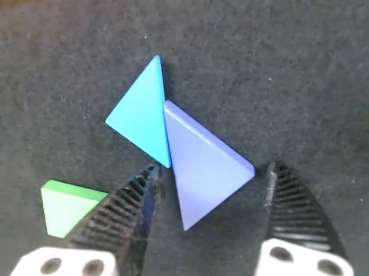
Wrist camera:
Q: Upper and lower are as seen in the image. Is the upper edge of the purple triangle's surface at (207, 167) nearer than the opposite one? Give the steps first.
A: Normal (right, down, forward): [-0.10, 0.44, -0.89]
Result: yes
